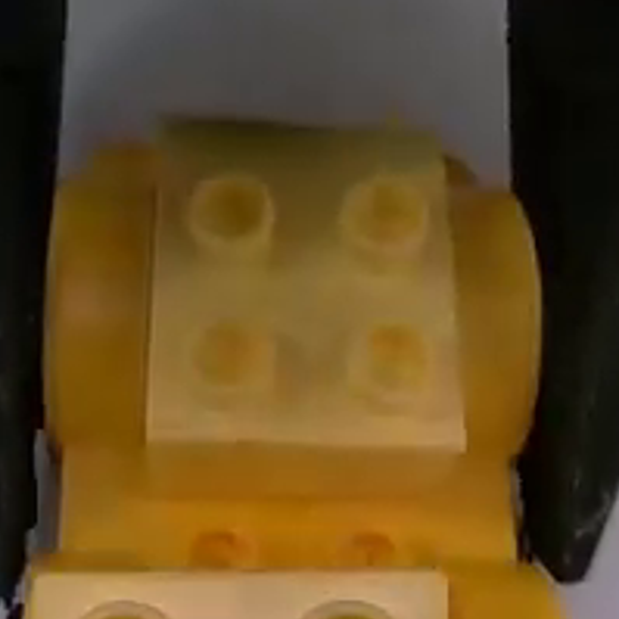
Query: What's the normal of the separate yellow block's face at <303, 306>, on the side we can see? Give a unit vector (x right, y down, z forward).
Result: (0.07, -0.36, -0.93)
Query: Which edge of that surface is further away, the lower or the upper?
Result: Upper.
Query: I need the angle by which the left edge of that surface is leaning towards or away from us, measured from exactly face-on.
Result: Towards by 4°.
